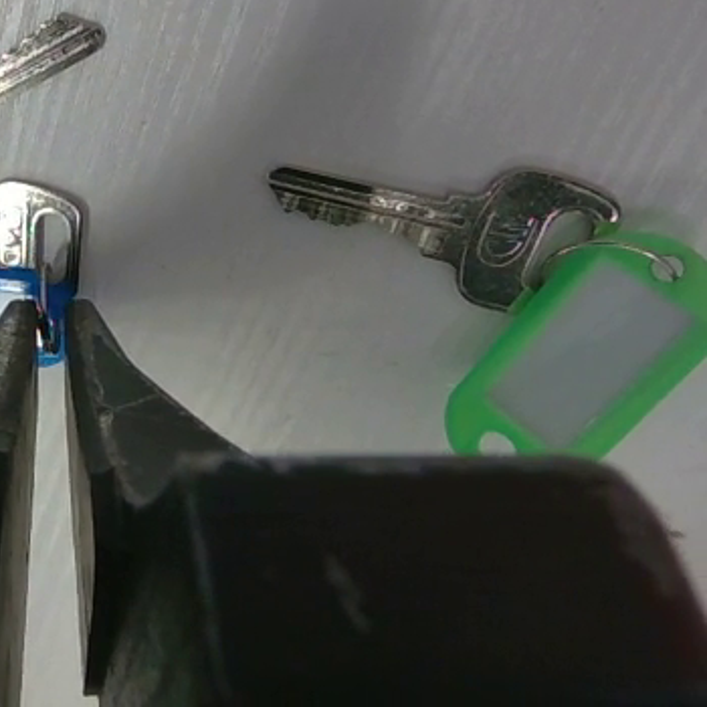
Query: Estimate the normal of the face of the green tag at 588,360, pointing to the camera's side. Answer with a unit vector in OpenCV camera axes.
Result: [-0.30, 0.30, -0.90]
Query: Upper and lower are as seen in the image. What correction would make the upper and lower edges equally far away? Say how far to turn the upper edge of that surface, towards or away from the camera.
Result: Turn it away from the camera by 18°
